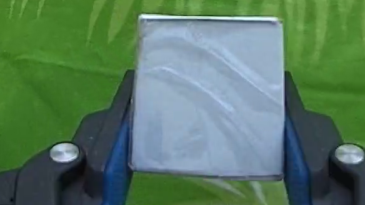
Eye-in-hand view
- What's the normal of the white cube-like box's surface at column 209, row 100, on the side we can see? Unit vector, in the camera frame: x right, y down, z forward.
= [-0.05, -0.13, -0.99]
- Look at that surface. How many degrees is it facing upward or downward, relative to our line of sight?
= Up by 8 deg
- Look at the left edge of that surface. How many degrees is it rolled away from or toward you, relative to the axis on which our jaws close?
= Toward by 1 deg
